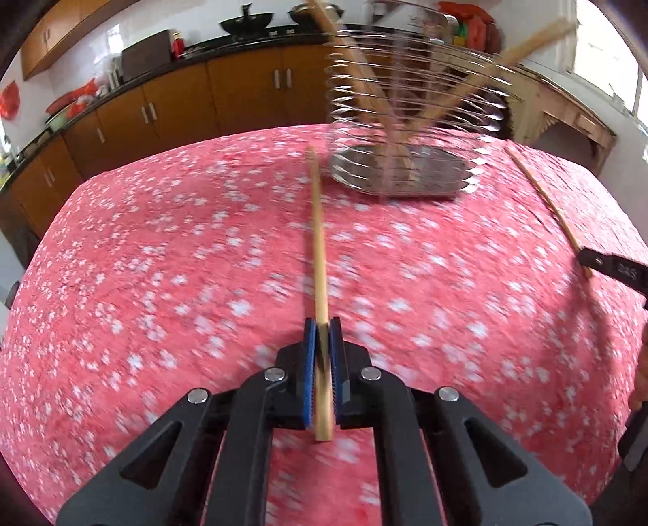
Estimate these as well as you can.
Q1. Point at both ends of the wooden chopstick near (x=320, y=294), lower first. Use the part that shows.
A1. (x=327, y=440) and (x=315, y=146)

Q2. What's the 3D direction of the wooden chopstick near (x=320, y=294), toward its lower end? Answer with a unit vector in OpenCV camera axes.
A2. [0.04, 0.78, -0.62]

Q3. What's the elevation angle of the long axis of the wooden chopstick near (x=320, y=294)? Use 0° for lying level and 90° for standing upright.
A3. 1 degree

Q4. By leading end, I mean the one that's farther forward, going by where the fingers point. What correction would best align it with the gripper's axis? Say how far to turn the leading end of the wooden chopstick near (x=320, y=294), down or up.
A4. turn it down by 36 degrees

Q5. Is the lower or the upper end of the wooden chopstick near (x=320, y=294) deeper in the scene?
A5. upper

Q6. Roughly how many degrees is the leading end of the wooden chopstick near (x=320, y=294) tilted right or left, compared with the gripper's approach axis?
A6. left by 3 degrees

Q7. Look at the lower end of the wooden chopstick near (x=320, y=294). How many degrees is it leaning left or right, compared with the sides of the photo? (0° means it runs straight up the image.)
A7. right by 2 degrees

